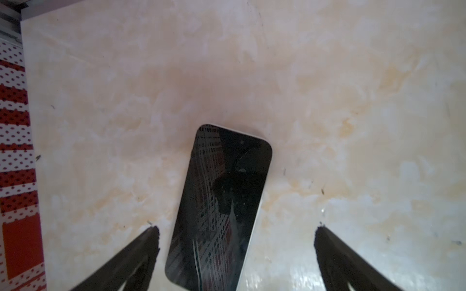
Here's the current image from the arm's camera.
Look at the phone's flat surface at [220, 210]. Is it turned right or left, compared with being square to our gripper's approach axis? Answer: Left.
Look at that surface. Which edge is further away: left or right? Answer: Left.
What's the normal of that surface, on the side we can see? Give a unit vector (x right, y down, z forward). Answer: x=-0.18, y=0.04, z=-0.98
